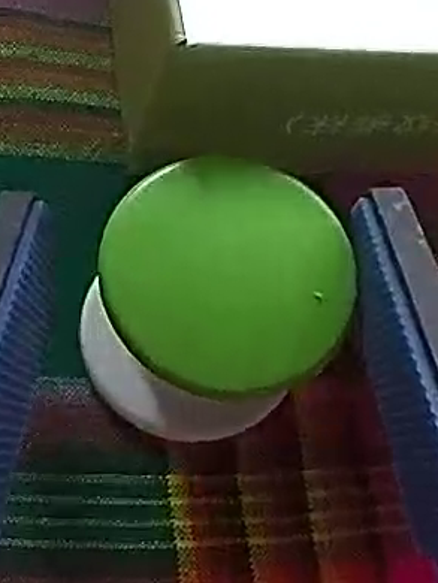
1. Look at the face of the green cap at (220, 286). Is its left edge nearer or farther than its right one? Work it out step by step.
Normal (right, down, forward): x=0.18, y=-0.31, z=-0.93
Result: nearer
